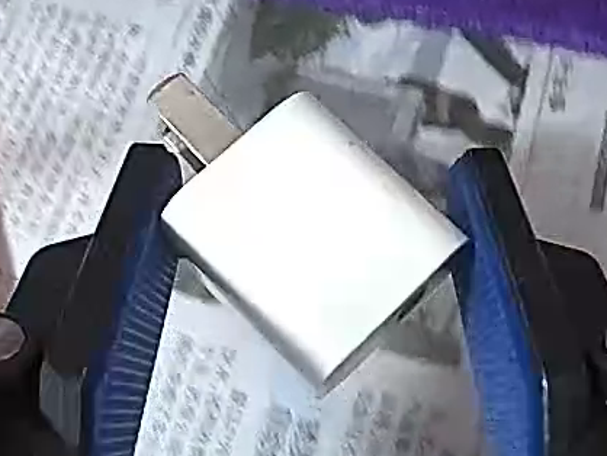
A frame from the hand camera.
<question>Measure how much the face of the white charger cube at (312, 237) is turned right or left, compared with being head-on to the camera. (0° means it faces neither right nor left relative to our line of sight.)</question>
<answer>left by 4 degrees</answer>
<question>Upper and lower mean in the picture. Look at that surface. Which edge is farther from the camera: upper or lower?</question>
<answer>the upper edge</answer>
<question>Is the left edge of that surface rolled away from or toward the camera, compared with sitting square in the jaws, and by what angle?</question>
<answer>away from the camera by 4 degrees</answer>
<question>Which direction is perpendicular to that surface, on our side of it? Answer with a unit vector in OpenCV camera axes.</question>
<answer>[-0.08, -0.25, -0.96]</answer>
